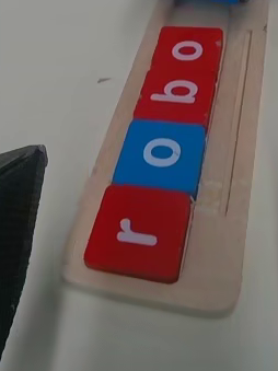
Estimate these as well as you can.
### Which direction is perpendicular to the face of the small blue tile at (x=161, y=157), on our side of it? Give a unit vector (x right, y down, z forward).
[-0.12, -0.56, -0.82]

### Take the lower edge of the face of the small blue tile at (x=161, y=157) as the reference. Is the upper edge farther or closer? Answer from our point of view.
farther

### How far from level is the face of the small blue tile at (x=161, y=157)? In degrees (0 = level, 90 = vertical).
2°

